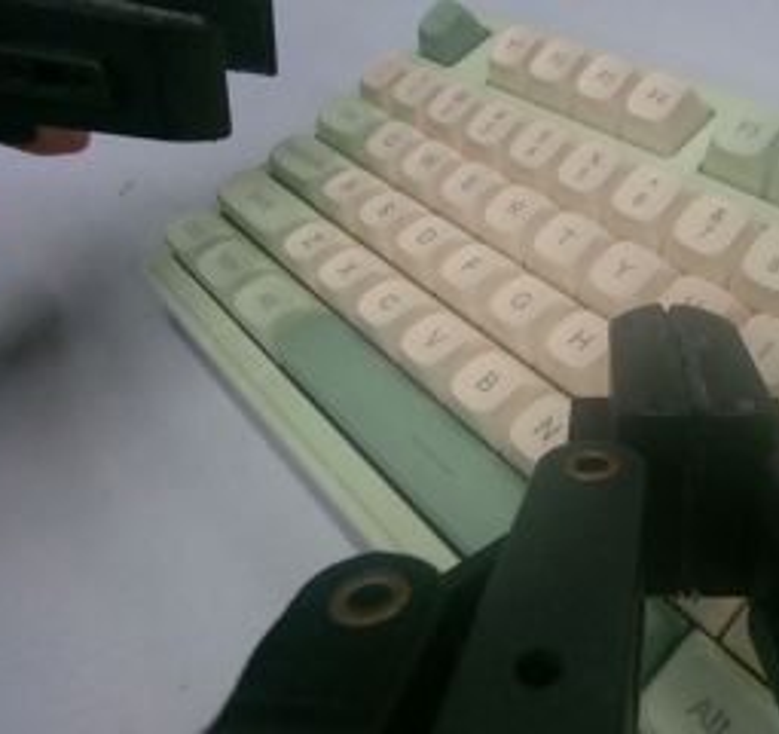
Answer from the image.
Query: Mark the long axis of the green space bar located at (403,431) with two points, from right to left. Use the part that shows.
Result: (506,529) and (293,325)
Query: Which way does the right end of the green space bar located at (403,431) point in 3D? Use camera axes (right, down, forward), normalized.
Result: [0.51, 0.47, -0.72]
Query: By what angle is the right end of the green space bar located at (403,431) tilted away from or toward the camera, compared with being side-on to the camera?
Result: 44° toward
